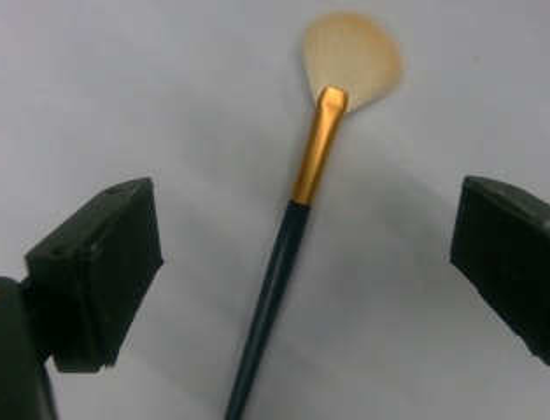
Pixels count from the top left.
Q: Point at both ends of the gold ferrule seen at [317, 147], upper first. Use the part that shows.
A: [336, 88] and [300, 203]
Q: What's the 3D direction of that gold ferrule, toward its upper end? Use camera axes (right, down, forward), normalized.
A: x=0.28, y=-0.94, z=-0.19
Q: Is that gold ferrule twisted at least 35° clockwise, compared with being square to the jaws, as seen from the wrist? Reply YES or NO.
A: NO
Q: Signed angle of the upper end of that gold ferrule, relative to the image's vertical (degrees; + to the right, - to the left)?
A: 17
